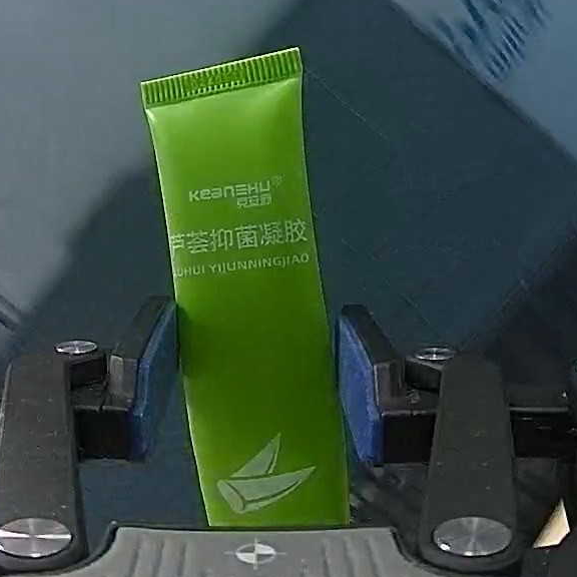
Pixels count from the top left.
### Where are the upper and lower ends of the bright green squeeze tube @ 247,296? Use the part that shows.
209,59 and 286,531

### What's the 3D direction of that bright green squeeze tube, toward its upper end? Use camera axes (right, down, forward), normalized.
(-0.16, -0.99, 0.03)

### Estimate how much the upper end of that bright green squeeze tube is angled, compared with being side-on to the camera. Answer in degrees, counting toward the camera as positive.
-2

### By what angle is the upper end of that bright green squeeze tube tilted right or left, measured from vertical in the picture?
left by 9 deg

